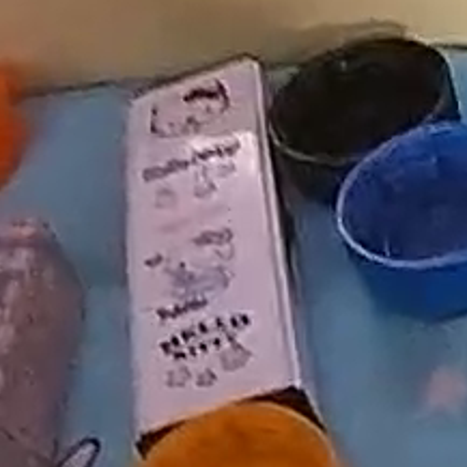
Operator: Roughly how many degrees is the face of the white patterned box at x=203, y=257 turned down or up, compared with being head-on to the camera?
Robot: 46 degrees up
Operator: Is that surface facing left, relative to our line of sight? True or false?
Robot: true
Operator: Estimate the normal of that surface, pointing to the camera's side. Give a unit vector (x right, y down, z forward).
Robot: x=-0.34, y=-0.68, z=-0.65
